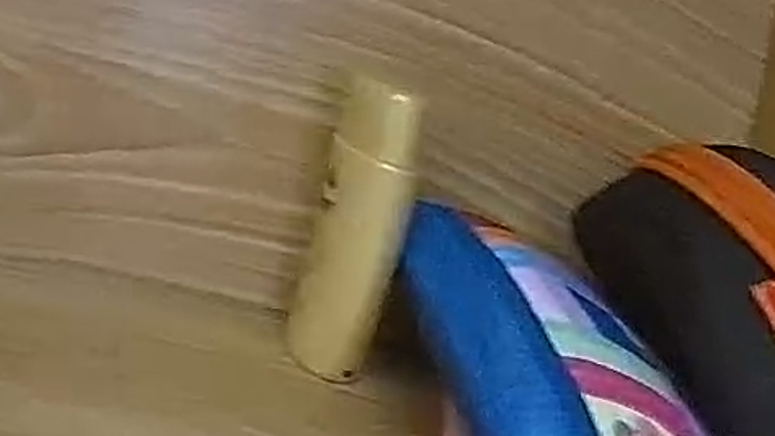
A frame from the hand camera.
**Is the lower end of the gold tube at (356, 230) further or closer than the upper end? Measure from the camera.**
Further.

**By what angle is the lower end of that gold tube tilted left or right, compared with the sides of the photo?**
Left by 14 degrees.

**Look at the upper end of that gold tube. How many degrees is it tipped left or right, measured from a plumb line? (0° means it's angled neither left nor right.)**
Left by 1 degree.

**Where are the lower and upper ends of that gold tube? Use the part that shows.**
(316, 378) and (388, 82)

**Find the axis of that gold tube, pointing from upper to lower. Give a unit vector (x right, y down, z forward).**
(-0.30, 0.92, 0.25)

